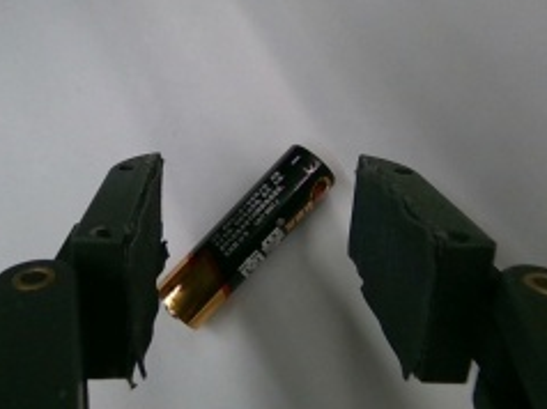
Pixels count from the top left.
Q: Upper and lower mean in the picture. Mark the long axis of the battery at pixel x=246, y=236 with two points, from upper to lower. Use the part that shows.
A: x=319, y=157 and x=171, y=316
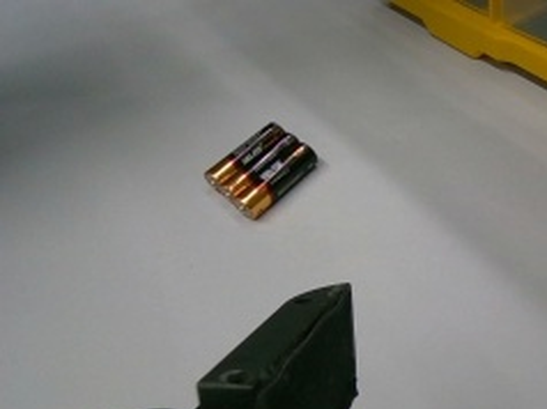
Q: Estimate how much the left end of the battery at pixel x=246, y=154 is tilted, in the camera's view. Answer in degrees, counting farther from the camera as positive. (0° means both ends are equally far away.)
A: -20
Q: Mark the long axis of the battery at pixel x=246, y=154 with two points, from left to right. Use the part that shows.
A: x=211, y=184 and x=280, y=126
